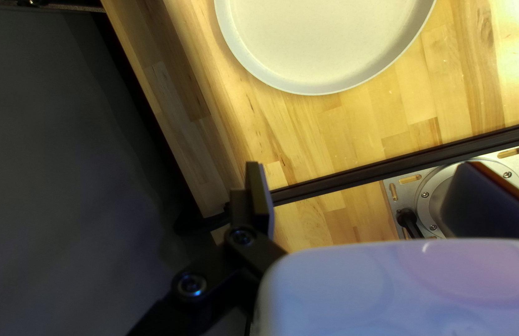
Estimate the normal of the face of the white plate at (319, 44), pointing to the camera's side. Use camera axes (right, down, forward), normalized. [-0.09, 0.39, -0.92]
